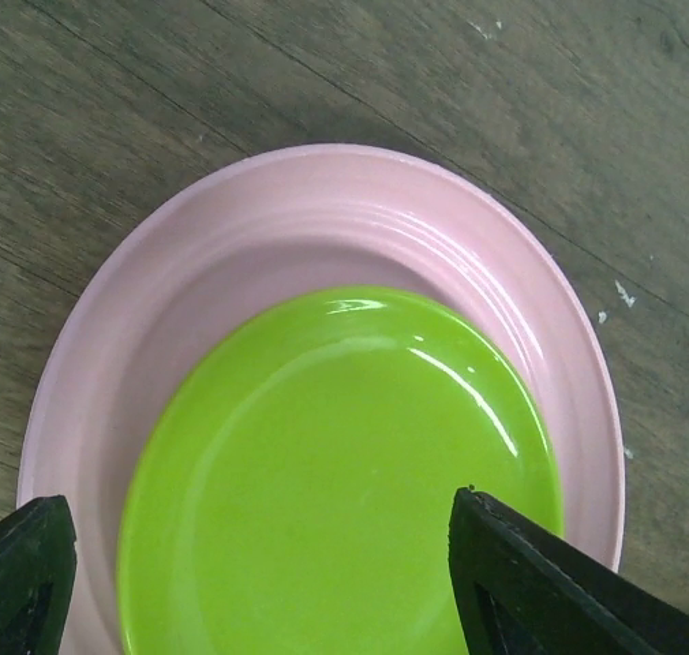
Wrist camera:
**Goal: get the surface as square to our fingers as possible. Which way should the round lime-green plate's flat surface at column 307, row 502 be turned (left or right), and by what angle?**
Turn it left by 25 deg

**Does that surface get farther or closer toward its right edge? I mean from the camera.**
Farther

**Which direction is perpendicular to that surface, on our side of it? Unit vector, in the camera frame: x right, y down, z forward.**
x=0.51, y=-0.07, z=-0.86

